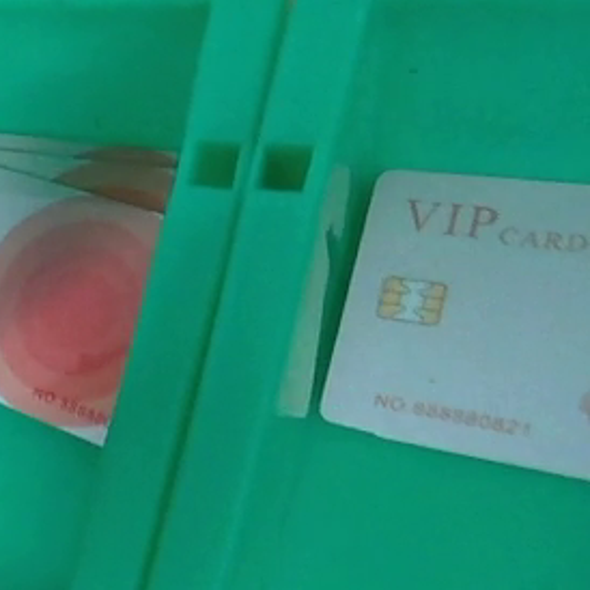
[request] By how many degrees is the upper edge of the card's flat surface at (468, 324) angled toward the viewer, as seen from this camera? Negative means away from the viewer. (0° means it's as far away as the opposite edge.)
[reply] -7
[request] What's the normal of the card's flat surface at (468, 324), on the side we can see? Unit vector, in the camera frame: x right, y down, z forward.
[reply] x=-0.04, y=-0.15, z=-0.99
